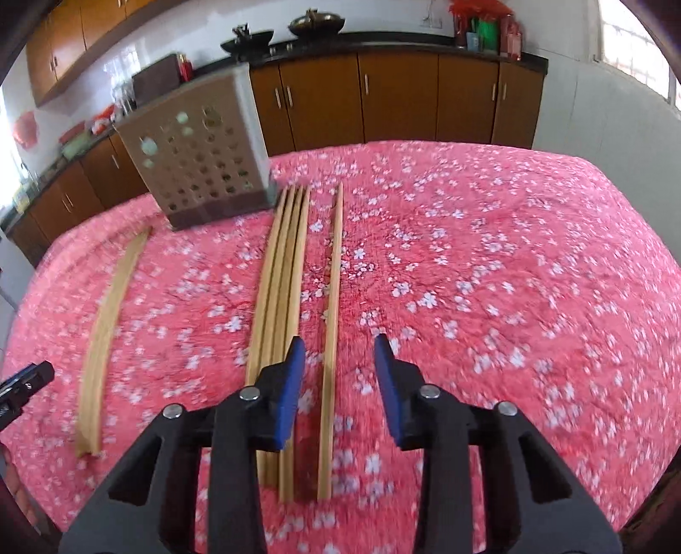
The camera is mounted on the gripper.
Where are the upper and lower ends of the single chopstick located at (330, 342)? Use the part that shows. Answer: (340, 182) and (323, 500)
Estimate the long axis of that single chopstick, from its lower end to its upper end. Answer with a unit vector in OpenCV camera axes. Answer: x=0.03, y=-0.78, z=0.62
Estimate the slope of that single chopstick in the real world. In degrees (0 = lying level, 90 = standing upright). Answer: 0°
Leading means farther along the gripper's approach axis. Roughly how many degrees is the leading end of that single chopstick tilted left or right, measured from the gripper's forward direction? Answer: right by 2°
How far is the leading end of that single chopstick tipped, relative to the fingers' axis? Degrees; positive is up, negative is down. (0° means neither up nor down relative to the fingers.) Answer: 37
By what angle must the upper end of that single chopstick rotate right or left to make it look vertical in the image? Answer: turn it left by 3°
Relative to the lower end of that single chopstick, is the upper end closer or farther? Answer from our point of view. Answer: farther
